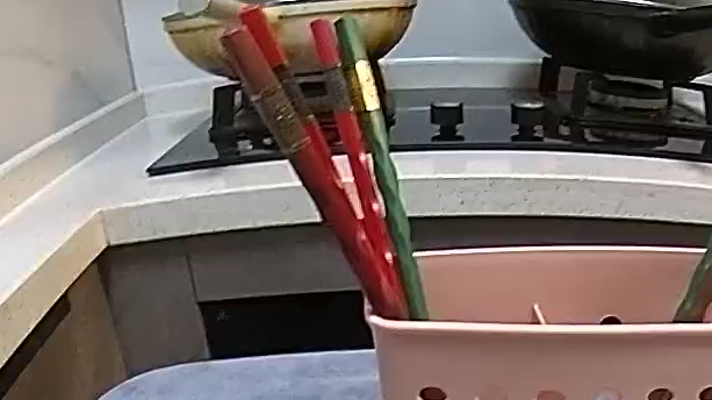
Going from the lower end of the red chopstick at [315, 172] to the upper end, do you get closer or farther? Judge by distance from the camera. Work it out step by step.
Ends: upper [228, 28]; lower [397, 321]
Axis, lower to upper (right, down, forward): (-0.45, -0.85, -0.27)
Result: Closer.

